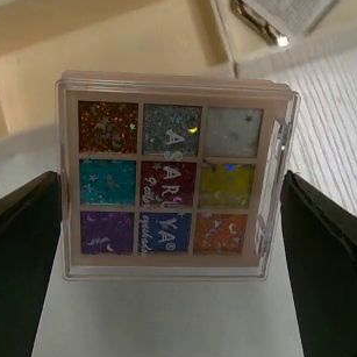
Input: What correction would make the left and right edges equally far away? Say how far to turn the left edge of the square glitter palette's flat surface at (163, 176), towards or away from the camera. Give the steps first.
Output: Normal (right, down, forward): [0.07, 0.43, -0.90]
Result: turn it away from the camera by 2 deg
